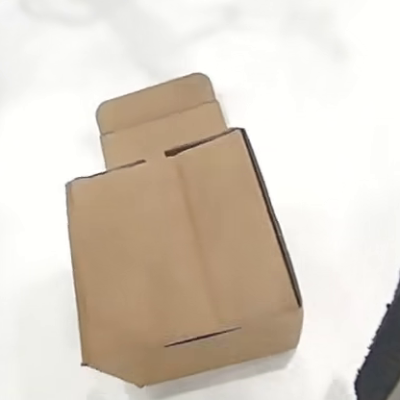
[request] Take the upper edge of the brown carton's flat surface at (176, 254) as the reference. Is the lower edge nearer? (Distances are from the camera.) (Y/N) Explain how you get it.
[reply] Normal (right, down, forward): [-0.18, -0.43, -0.88]
Result: Y
